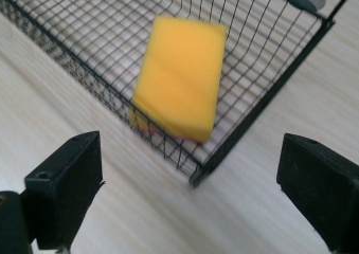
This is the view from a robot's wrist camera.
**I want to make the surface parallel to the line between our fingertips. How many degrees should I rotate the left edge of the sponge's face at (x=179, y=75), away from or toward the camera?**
turn it toward the camera by 1°

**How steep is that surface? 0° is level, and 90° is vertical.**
1°

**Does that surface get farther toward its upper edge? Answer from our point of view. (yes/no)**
yes

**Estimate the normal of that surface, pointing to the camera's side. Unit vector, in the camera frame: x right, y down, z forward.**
[0.05, -0.35, -0.93]

